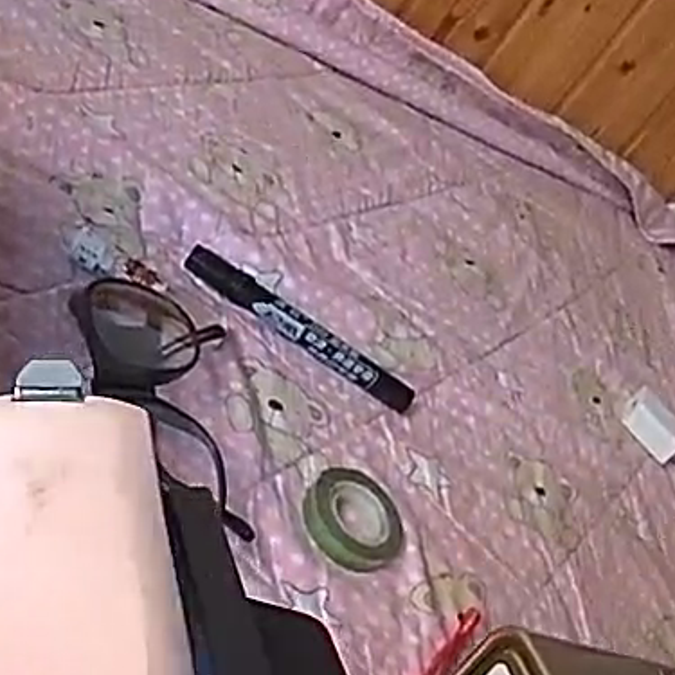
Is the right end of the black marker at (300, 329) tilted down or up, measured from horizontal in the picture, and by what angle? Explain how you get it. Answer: Ends: right (412, 406); left (187, 252)
Result: 34 deg down
